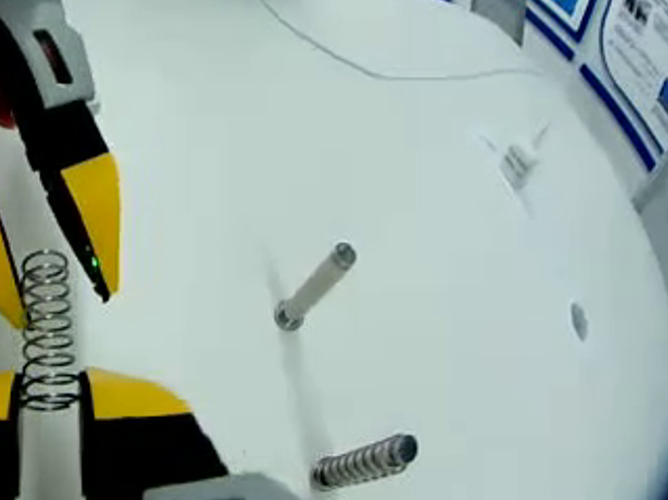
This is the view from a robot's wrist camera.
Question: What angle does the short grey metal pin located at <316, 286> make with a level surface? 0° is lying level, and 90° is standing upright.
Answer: 89 degrees

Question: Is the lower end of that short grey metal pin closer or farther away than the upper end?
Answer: Farther away

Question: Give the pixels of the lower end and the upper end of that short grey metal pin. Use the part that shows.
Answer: <279, 325> and <351, 246>

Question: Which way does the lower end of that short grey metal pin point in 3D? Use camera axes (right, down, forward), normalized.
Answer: [-0.48, 0.55, 0.69]

